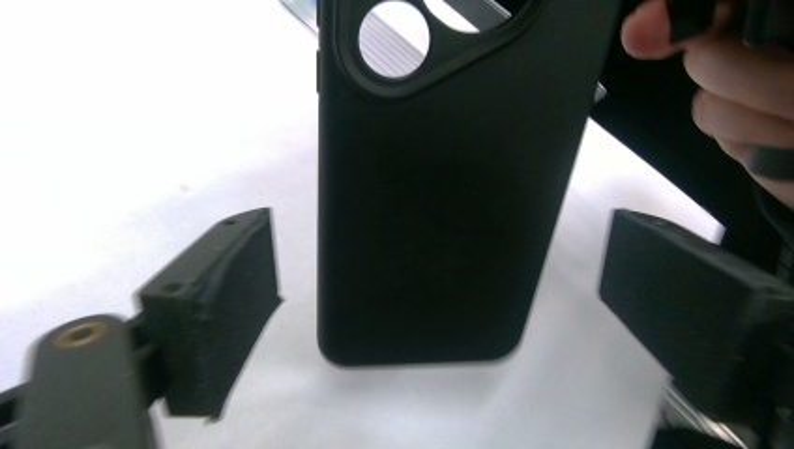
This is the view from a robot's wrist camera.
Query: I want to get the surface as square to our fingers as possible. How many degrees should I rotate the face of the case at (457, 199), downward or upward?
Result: turn it up by 11°
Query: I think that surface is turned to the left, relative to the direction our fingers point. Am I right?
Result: no
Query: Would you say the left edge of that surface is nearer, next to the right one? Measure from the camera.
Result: yes
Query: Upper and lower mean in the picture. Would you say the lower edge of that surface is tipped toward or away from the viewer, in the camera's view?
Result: away
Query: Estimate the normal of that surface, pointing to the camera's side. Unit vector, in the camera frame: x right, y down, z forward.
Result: (0.18, 0.47, -0.86)
